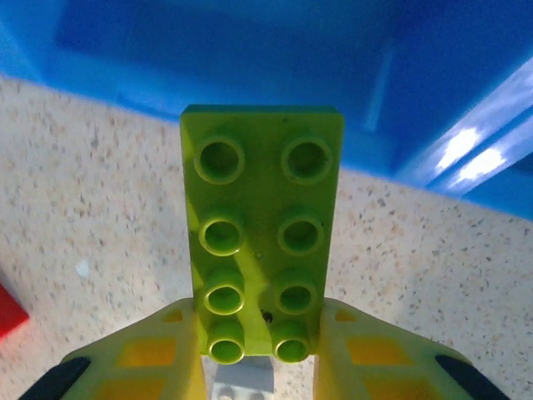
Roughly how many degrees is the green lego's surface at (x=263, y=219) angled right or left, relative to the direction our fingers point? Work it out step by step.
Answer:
Normal (right, down, forward): [0.02, 0.38, -0.92]
Fingers: [-0.02, -0.46, 0.89]
Result: 0 deg
